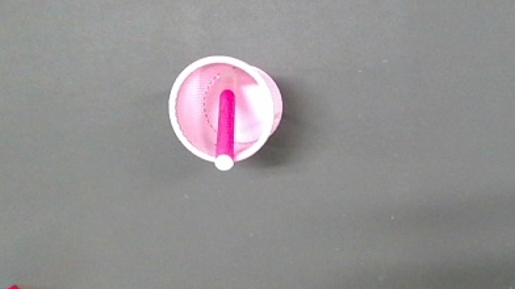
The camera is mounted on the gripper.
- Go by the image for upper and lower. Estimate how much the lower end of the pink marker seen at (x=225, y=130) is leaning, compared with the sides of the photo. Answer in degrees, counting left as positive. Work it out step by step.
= Ends: lower (x=223, y=170); upper (x=228, y=89)
Result: 3
